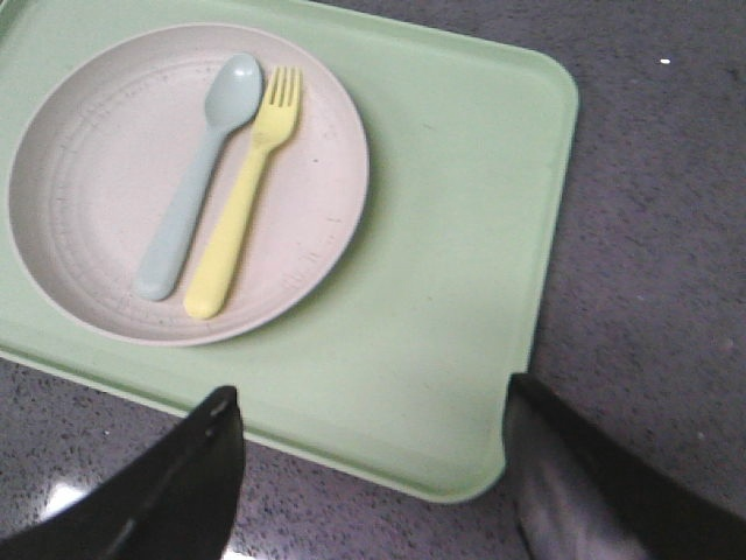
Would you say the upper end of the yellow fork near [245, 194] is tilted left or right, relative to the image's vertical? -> right
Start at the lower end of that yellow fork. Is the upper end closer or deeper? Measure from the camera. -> deeper
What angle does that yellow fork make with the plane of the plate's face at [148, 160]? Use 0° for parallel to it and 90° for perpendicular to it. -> 1°
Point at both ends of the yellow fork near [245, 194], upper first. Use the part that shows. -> [294, 67] and [195, 318]
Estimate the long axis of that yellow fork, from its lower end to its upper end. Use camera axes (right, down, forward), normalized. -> [0.26, -0.91, 0.34]
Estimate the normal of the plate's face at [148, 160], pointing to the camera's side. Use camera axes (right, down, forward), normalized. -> [0.00, -0.33, -0.94]
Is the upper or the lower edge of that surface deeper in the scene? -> the upper edge
